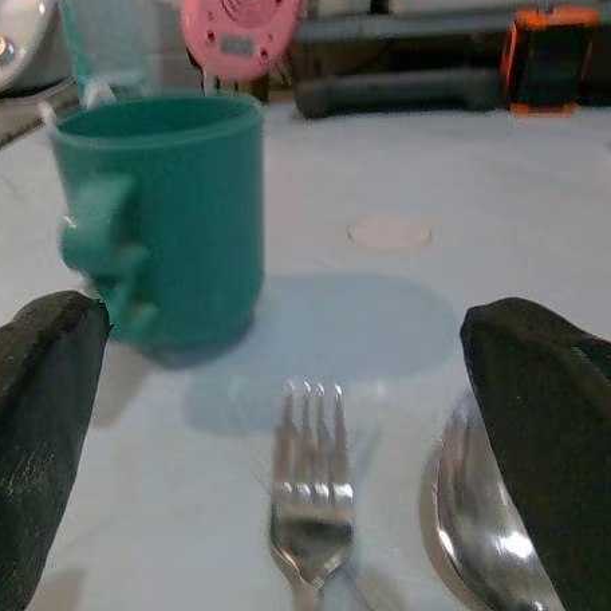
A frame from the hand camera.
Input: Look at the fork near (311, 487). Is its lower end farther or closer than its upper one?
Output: closer
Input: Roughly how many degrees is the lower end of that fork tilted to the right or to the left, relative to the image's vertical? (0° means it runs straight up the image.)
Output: 1 degree to the left
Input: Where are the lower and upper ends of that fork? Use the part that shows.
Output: (310, 608) and (312, 381)
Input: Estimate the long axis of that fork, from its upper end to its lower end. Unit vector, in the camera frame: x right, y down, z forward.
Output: x=-0.02, y=0.54, z=-0.84
